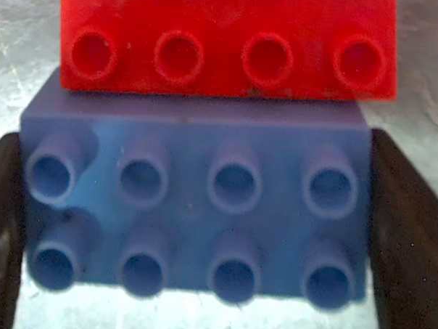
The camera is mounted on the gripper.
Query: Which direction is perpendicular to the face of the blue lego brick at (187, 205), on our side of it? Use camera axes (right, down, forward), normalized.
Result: [-0.02, 0.47, -0.88]
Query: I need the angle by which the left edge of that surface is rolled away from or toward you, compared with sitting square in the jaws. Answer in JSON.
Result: {"direction": "away", "degrees": 3}
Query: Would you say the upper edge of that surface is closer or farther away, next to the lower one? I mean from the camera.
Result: closer
